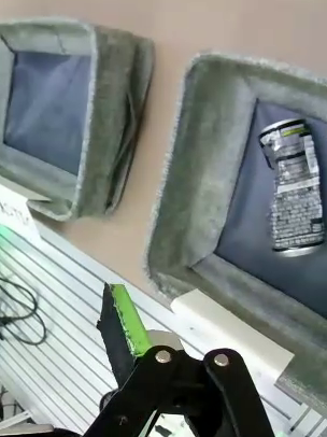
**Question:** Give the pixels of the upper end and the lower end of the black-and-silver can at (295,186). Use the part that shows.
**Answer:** (285,119) and (300,253)

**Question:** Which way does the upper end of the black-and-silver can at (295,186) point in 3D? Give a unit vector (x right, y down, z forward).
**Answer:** (-0.11, -0.99, -0.08)

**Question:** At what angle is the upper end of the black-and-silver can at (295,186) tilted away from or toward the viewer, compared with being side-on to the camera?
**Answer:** 3 degrees toward

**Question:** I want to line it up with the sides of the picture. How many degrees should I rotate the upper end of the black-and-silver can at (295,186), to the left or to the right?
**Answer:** Turn it 6 degrees right

